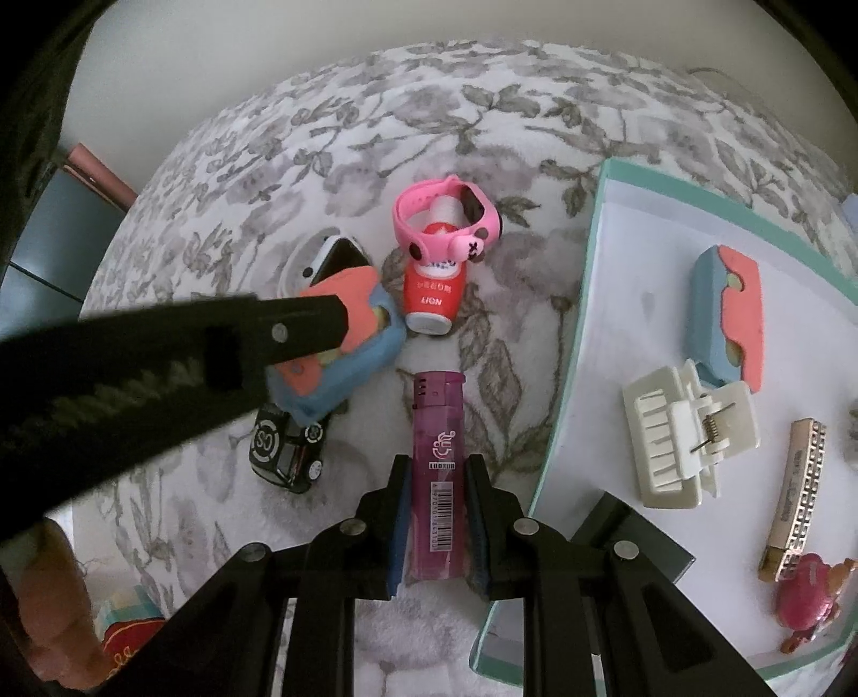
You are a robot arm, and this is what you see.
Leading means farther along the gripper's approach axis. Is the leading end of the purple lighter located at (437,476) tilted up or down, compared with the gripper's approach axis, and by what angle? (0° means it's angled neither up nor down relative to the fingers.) 58° up
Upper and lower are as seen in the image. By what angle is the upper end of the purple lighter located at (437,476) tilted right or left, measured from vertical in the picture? 1° left
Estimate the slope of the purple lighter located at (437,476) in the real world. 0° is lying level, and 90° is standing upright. 3°
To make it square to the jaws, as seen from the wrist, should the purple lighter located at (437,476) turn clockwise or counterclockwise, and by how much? turn it 1° clockwise
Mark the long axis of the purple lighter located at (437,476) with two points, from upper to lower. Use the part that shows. (435,371) and (439,579)
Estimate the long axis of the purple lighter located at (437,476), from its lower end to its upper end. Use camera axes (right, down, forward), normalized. [-0.01, -0.92, 0.38]
